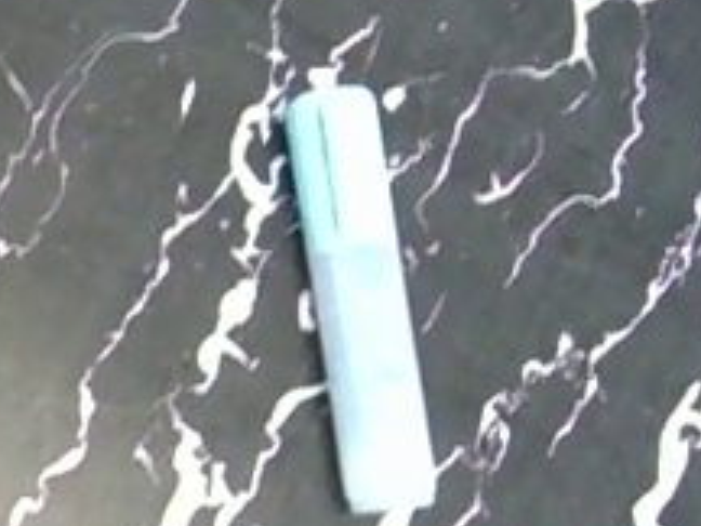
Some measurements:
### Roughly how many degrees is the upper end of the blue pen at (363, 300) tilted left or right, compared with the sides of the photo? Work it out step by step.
Ends: upper (330, 88); lower (394, 511)
Result: left by 9°

